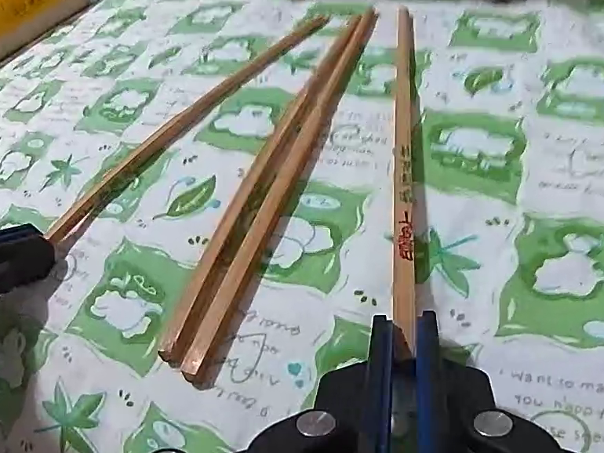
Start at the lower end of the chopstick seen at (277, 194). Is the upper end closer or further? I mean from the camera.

Further

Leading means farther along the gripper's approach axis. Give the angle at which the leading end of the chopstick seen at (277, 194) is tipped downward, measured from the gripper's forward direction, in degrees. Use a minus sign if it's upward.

-35

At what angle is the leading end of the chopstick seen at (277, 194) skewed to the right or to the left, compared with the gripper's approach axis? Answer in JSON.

{"direction": "right", "degrees": 15}

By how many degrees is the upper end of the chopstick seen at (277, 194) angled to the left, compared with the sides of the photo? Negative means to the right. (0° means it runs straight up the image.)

-27

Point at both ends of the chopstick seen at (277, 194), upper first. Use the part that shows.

(377, 12) and (191, 382)

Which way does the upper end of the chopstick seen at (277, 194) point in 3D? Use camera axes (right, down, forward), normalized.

[0.34, -0.77, 0.55]

